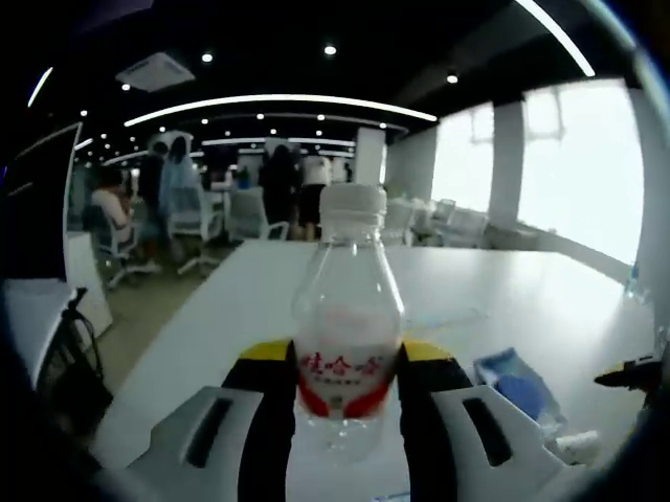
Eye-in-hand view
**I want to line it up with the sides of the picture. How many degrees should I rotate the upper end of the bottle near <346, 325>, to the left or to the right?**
turn it 5° left

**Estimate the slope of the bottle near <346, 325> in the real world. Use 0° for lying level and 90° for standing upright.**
69°

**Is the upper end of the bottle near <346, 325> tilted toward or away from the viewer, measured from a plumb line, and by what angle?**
21° away

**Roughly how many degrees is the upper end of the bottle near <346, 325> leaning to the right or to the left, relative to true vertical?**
1° left

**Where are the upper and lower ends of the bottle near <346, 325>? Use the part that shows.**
<357, 184> and <333, 462>

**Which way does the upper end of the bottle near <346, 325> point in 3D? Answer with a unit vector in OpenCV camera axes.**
[0.08, -0.99, 0.06]

